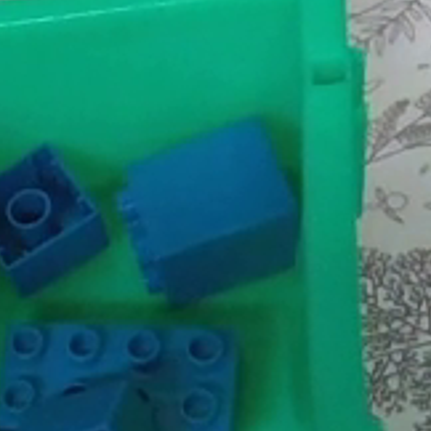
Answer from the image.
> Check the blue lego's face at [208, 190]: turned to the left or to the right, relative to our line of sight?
left
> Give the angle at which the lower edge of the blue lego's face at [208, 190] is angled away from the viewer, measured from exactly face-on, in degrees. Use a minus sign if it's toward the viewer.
-29
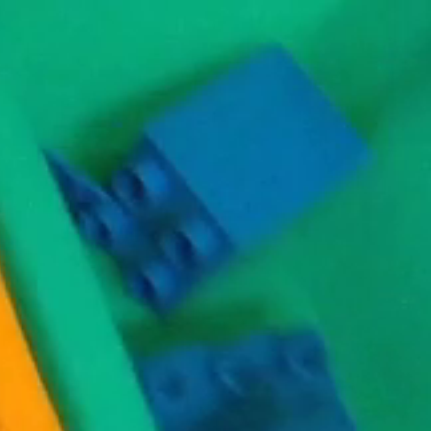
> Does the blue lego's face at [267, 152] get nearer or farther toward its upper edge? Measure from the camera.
farther
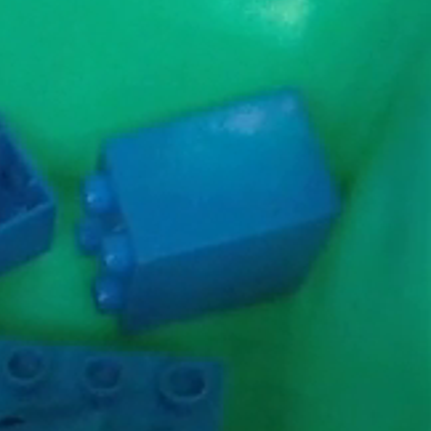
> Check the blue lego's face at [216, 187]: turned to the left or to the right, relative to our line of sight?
right
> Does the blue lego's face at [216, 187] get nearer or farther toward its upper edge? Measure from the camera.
farther
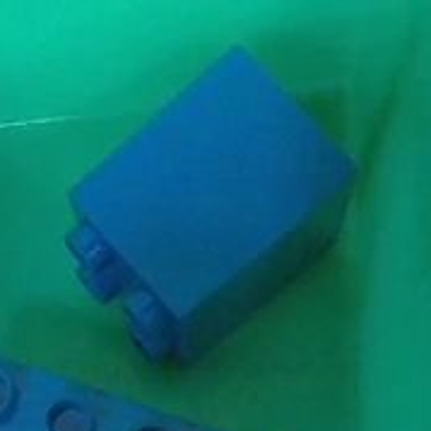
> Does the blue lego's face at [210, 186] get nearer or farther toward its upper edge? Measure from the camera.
farther
